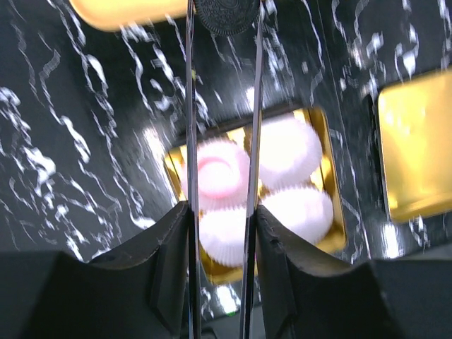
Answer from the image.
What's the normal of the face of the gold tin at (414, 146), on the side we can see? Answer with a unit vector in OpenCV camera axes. (0.07, 0.29, -0.95)
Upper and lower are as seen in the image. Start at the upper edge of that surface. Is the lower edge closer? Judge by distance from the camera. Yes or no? No.
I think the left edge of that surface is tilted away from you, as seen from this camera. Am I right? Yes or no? No.
